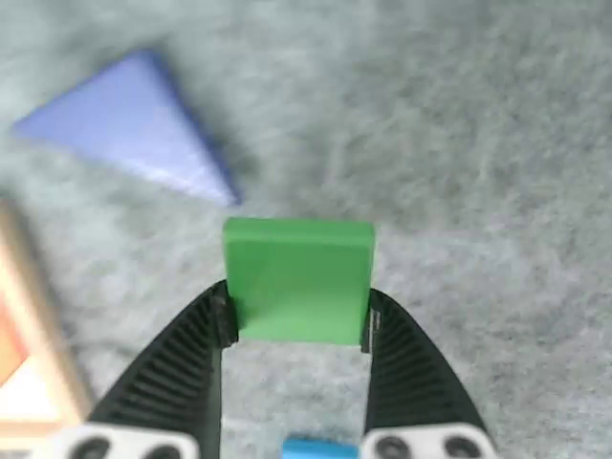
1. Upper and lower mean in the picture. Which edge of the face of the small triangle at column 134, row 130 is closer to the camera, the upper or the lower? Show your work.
Normal (right, down, forward): [-0.08, 0.48, -0.87]
Result: upper
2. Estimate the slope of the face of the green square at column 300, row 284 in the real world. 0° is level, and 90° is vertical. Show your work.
Normal (right, down, forward): [-0.12, 0.54, -0.83]
Up: [-0.06, 0.50, -0.87]
Result: 5°
